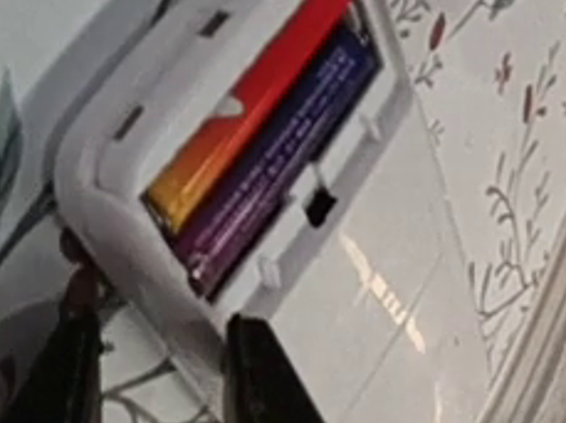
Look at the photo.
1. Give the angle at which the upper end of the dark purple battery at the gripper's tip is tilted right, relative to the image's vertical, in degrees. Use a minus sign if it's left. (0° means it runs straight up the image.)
36
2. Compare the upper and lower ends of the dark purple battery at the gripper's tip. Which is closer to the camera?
the lower end
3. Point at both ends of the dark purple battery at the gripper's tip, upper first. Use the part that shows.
(363, 36) and (184, 284)
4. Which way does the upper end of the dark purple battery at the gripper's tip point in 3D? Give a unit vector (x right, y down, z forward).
[0.52, -0.76, 0.39]
